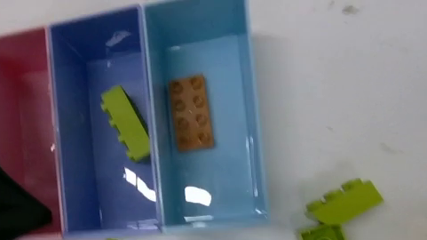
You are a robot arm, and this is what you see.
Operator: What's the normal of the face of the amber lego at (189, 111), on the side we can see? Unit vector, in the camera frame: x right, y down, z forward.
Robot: [0.03, -0.31, -0.95]
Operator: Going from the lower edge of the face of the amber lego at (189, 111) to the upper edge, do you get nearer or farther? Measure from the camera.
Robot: Farther.
